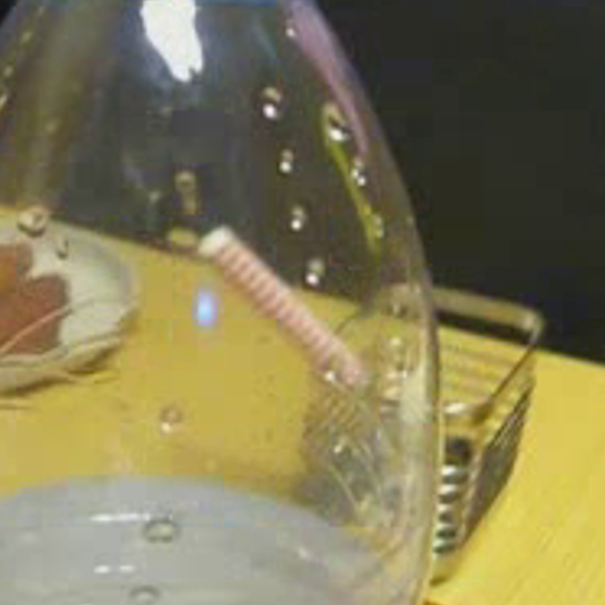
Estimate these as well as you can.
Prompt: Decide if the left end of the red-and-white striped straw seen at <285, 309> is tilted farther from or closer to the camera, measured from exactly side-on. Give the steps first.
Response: Ends: left <206, 232>; right <364, 386>
Axis, right to left (right, down, forward): x=-0.62, y=-0.70, z=-0.35
Result: Closer

